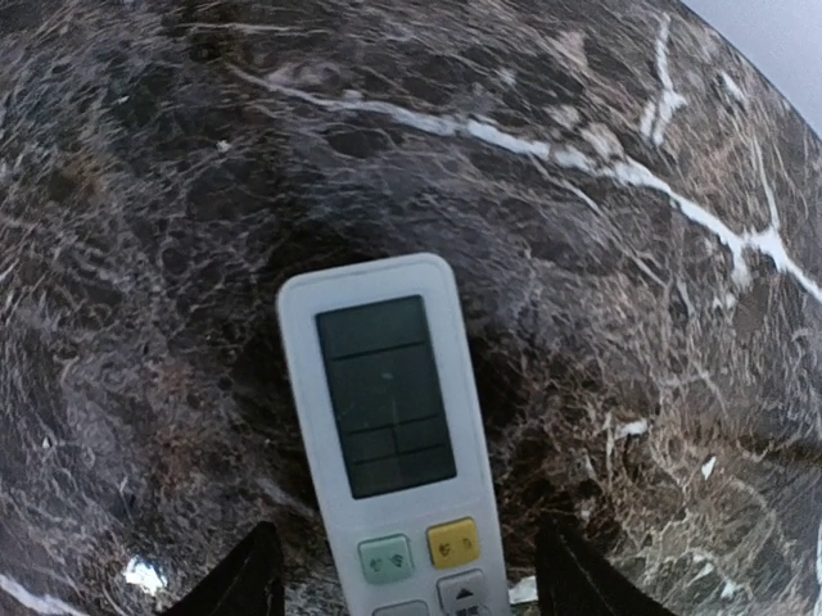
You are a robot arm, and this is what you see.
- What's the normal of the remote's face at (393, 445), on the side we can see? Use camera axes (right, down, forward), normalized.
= [0.13, -0.09, -0.99]
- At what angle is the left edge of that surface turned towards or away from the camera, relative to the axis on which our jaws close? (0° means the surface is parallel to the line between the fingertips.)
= towards by 7°
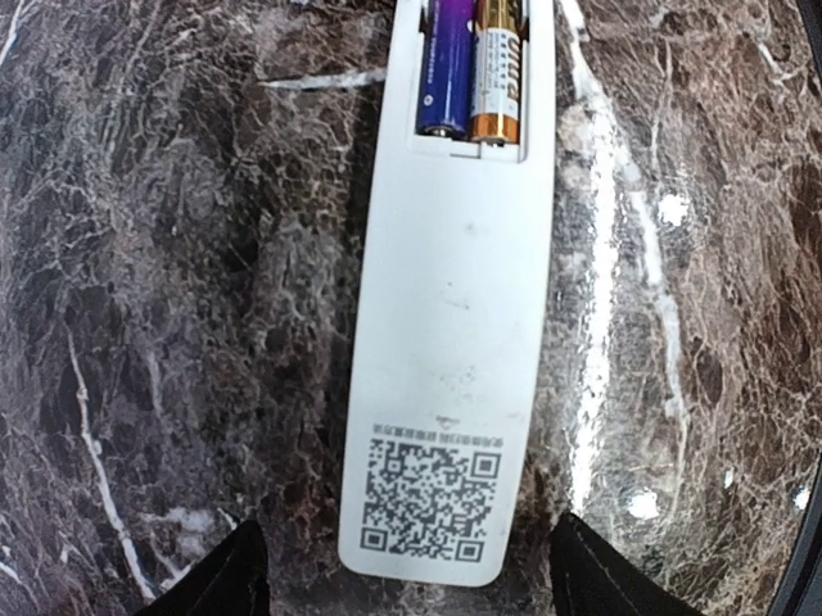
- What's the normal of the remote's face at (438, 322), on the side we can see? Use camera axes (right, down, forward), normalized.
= [-0.09, -0.02, -1.00]
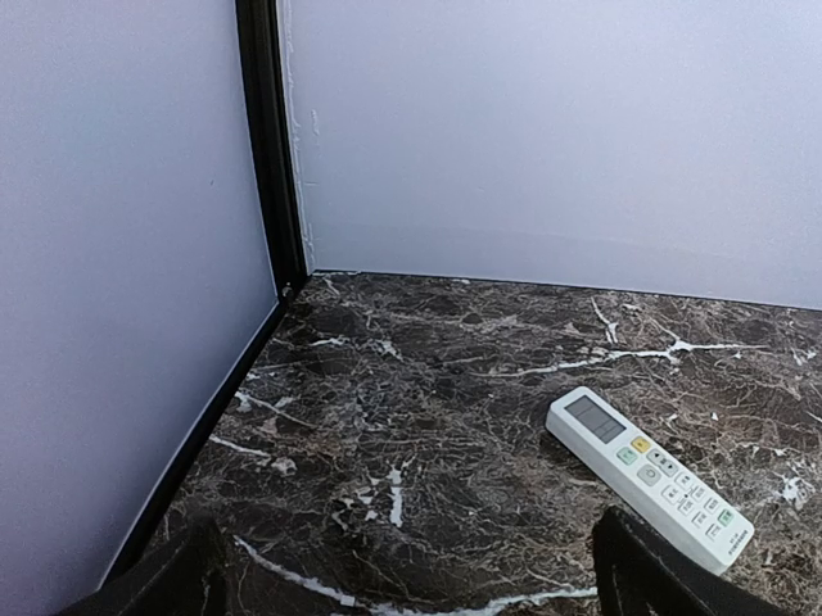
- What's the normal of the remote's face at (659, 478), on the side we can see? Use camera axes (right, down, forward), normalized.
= [-0.06, -0.83, -0.56]
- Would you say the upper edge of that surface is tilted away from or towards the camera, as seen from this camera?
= away
